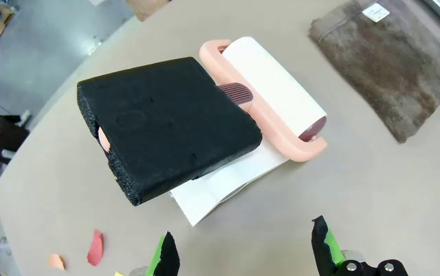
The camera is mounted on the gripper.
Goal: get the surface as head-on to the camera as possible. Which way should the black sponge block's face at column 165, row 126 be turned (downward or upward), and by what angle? Turn it down by 39 degrees.
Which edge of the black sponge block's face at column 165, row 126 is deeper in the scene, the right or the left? Right.
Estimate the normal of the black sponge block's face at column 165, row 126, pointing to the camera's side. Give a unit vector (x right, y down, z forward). [0.35, -0.58, -0.73]
